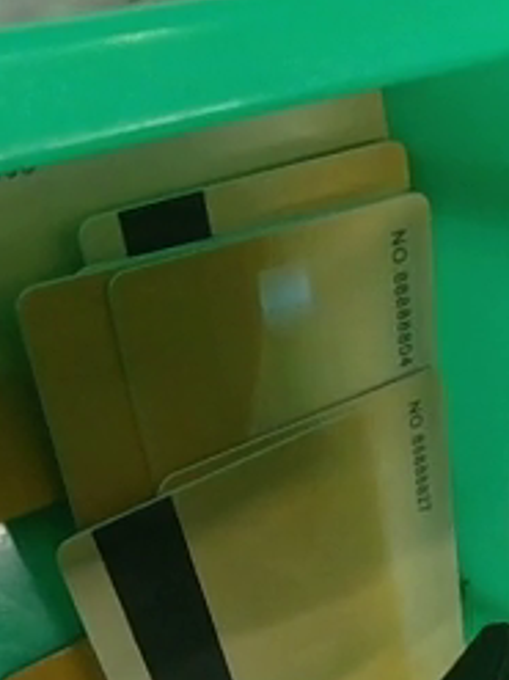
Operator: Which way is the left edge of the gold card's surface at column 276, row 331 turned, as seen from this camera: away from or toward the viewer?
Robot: Toward the viewer.
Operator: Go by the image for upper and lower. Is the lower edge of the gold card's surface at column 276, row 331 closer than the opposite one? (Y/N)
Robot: N
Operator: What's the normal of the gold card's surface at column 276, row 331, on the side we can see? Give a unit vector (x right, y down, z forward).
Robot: [0.46, 0.27, -0.84]
